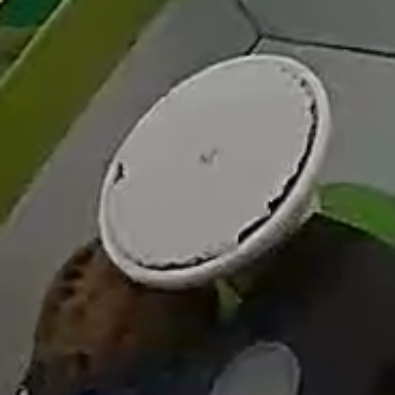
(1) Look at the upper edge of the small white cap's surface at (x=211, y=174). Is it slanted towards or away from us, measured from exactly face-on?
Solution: Away.
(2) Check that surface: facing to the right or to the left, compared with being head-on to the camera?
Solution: Left.
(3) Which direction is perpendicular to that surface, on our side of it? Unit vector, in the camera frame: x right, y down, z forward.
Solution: x=-0.53, y=-0.57, z=-0.63
